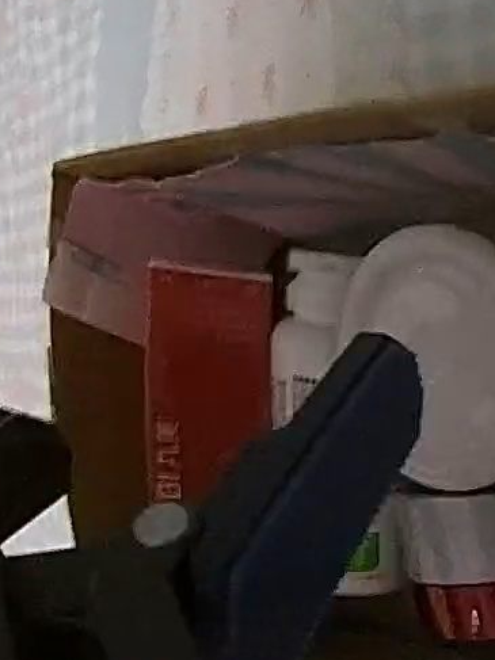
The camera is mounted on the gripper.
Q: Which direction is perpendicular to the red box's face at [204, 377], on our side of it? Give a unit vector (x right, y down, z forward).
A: (-0.15, 0.01, -0.99)
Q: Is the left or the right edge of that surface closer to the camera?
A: right
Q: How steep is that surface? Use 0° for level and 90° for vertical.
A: 44°
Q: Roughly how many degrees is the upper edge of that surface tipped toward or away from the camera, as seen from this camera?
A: 4° toward
